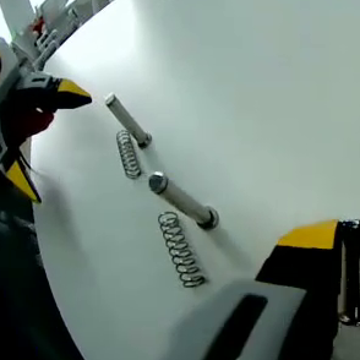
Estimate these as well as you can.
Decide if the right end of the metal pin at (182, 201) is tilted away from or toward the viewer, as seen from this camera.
away from the viewer
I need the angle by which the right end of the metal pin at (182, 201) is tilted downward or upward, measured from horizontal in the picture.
downward by 37 degrees
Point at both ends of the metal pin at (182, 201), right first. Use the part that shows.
(217, 225) and (150, 175)
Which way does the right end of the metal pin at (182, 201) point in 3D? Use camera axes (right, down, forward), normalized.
x=0.52, y=0.43, z=0.74
